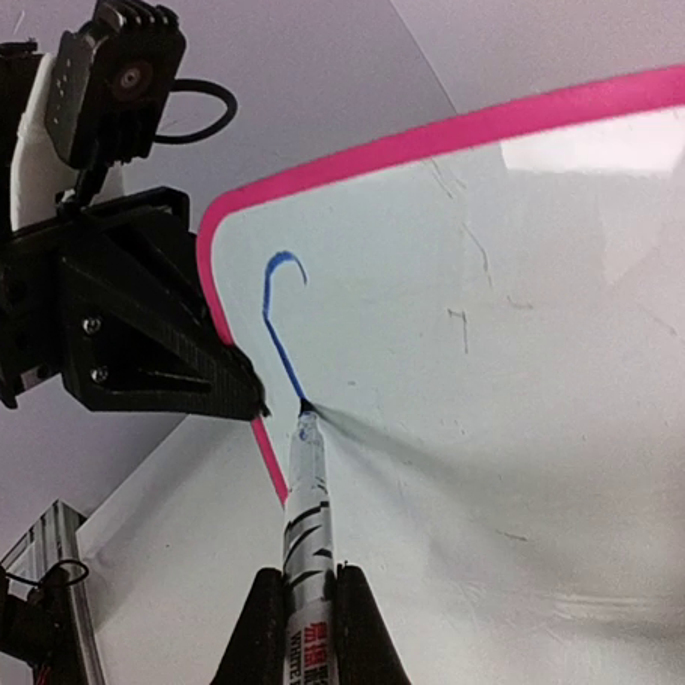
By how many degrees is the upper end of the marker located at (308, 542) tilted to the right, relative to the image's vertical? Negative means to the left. -1
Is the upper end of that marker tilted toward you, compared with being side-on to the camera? No
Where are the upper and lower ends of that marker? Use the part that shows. (306, 399) and (311, 684)
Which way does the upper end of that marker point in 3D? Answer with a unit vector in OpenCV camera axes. (-0.07, -0.44, 0.90)
